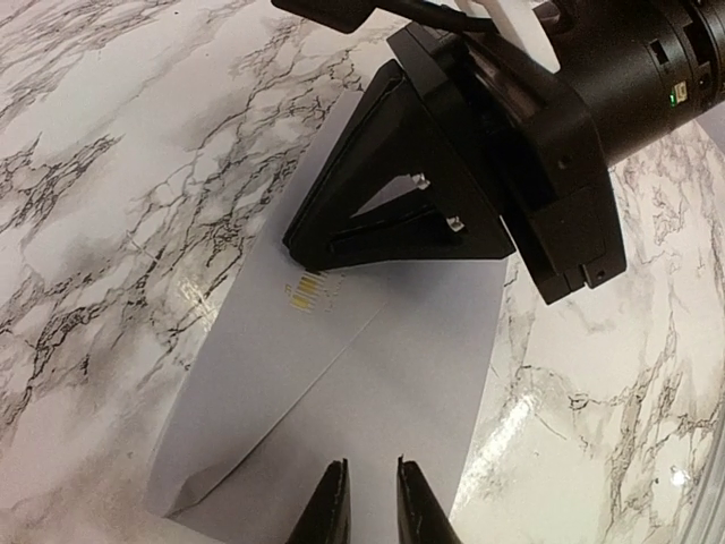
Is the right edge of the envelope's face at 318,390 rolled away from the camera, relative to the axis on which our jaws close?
yes
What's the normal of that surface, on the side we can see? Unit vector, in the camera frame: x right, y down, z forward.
(0.20, -0.39, -0.90)
